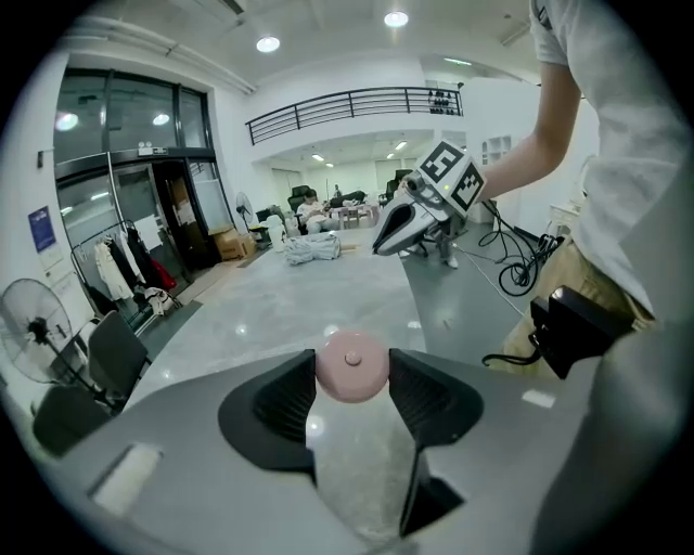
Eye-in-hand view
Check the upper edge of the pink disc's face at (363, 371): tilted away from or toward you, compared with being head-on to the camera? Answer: away from me
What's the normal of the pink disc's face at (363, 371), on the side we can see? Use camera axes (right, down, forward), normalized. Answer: x=0.02, y=-0.84, z=-0.54
